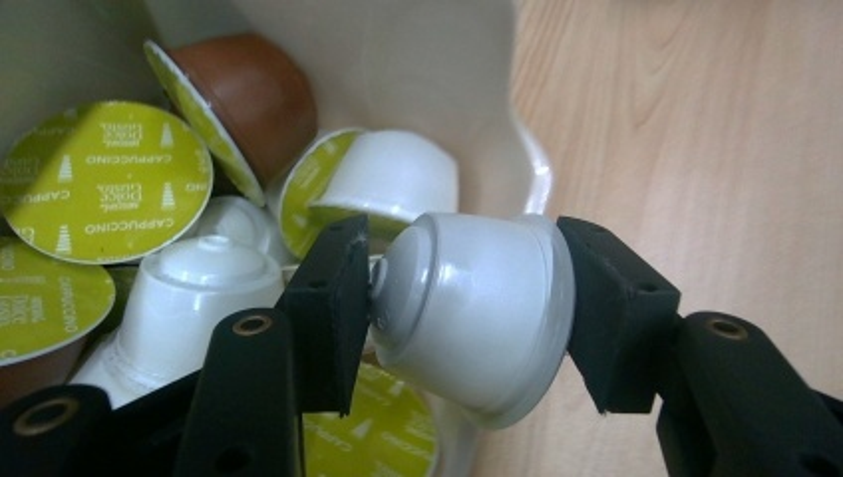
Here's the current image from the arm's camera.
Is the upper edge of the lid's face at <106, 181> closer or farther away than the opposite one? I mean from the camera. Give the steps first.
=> Normal (right, down, forward): [0.28, -0.35, -0.89]
Result: farther away
